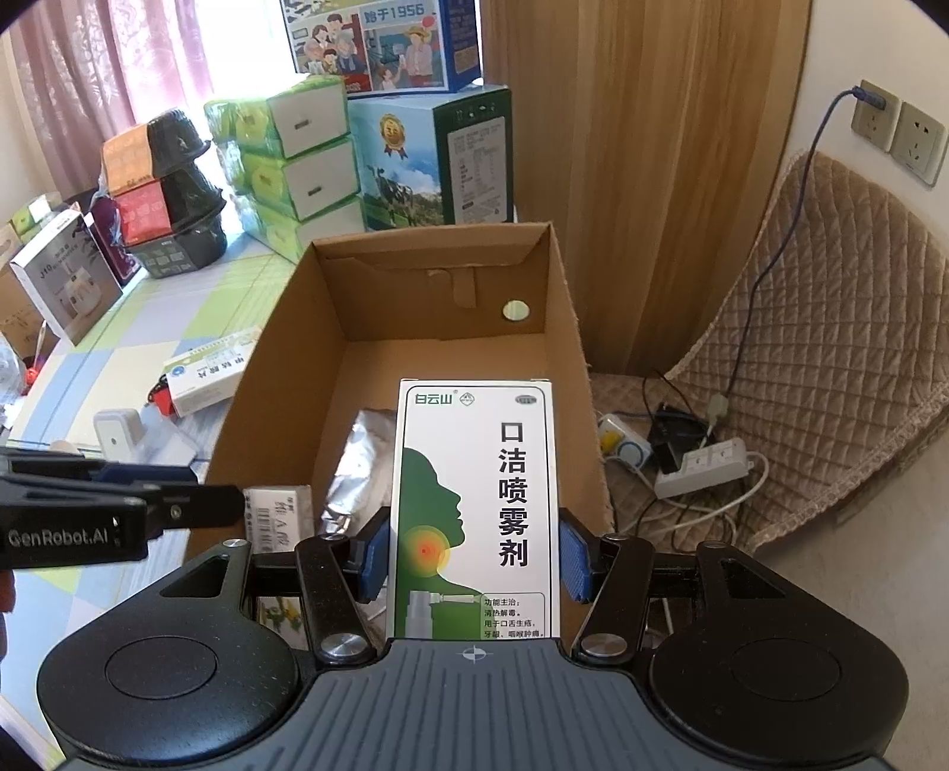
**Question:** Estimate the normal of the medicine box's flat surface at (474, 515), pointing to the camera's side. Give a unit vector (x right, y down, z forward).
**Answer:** x=0.00, y=-0.45, z=-0.89

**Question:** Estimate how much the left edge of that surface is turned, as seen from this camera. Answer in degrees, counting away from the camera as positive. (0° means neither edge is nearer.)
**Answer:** 0

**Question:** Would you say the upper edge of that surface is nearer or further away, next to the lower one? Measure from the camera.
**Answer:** Further away.

